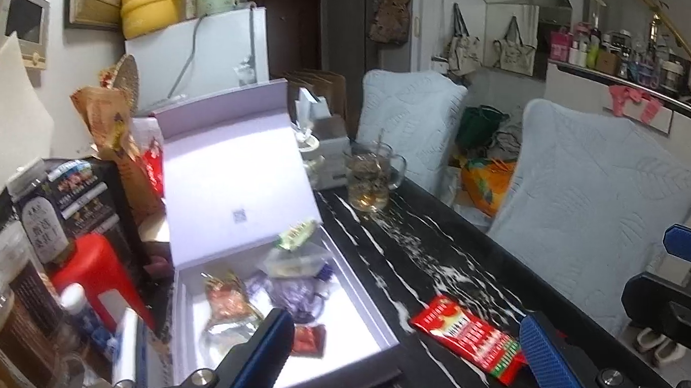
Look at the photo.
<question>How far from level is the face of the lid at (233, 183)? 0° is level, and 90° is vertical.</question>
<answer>37 deg</answer>
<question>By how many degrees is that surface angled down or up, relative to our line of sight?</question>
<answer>29 deg up</answer>
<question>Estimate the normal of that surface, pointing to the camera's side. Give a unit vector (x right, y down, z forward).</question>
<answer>x=0.16, y=-0.45, z=-0.88</answer>
